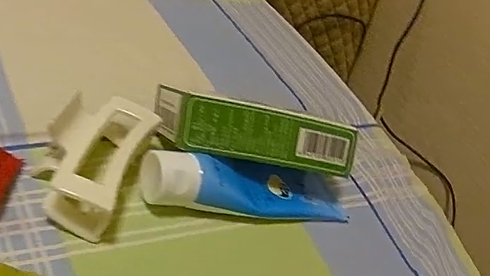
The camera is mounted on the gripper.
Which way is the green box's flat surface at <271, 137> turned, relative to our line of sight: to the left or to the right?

To the right.

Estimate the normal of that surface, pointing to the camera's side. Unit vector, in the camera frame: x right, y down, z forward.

(0.43, 0.14, -0.89)

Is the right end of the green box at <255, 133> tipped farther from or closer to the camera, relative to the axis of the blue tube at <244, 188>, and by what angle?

16° closer to the camera.

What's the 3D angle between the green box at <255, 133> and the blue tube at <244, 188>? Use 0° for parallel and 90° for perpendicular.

16°.

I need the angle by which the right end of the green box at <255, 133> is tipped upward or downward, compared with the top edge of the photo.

11° downward.

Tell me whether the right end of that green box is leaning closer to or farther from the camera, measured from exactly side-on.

Farther from the camera.

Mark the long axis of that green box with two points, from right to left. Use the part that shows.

<356, 156> and <153, 116>

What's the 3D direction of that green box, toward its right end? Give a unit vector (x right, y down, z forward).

(0.89, 0.14, 0.44)

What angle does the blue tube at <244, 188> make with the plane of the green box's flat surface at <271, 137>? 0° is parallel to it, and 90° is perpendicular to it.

16°.

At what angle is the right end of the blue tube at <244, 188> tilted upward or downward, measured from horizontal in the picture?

8° downward.

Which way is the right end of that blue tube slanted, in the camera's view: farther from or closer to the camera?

Farther from the camera.

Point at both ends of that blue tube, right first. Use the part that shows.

<349, 205> and <138, 176>

